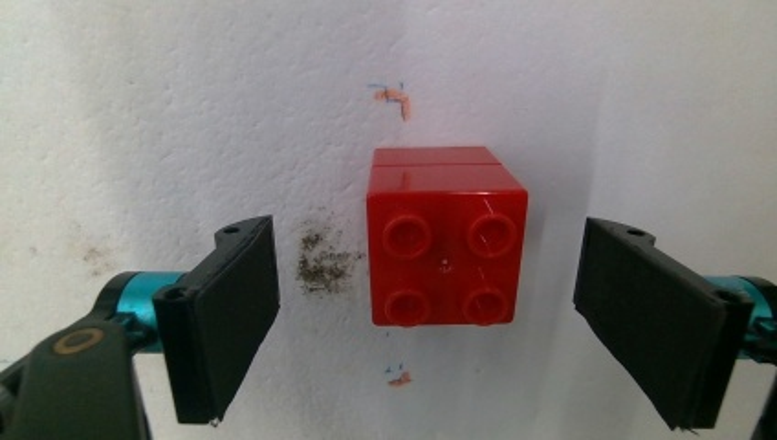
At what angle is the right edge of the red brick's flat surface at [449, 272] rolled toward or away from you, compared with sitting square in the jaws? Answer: 0°
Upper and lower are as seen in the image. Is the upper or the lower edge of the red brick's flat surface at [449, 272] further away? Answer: Lower
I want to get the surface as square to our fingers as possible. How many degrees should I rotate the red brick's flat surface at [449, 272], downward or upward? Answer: 0°
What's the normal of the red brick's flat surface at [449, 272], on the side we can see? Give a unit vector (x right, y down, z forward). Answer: [0.00, 0.32, -0.95]
